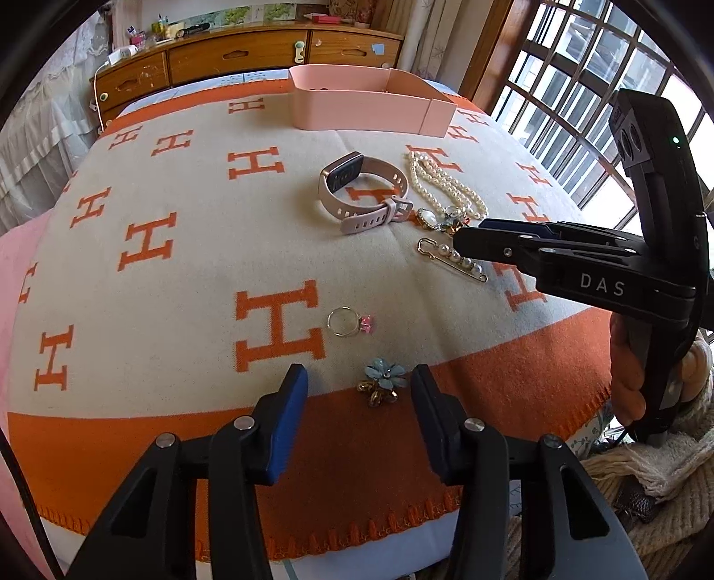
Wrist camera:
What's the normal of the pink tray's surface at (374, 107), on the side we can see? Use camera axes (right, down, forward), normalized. x=0.26, y=0.85, z=-0.46
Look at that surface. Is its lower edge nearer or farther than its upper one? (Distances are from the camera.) farther
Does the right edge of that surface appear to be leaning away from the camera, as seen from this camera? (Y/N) Y
